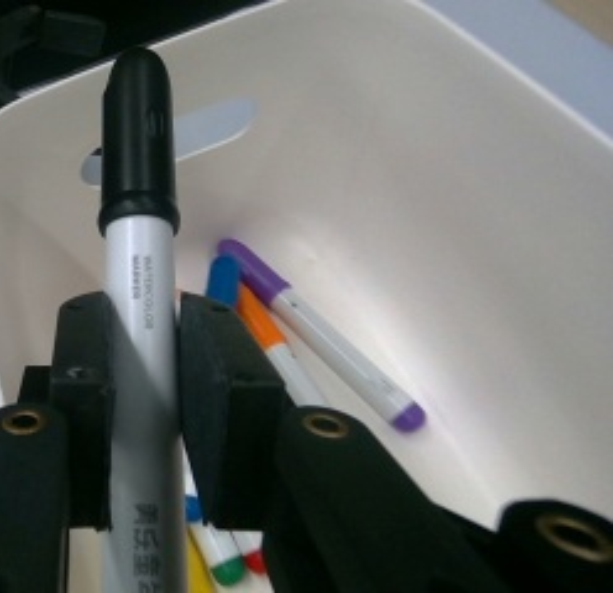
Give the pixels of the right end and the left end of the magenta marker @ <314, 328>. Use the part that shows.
<418, 428> and <223, 241>
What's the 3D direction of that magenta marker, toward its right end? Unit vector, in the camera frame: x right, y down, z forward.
[0.70, 0.71, -0.09]
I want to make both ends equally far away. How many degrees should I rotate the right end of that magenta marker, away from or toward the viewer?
turn it away from the viewer by 3 deg
